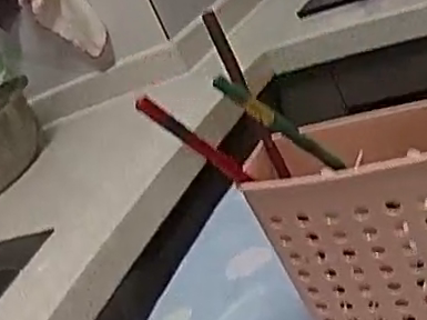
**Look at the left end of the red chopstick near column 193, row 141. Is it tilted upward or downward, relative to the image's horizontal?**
Up

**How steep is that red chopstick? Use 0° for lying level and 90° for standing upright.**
66 degrees

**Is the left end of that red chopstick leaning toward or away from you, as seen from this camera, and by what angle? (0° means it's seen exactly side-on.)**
Toward by 19 degrees

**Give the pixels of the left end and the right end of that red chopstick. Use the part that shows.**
column 137, row 99 and column 250, row 183

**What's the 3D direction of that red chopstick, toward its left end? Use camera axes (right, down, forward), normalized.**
x=-0.76, y=-0.55, z=-0.36

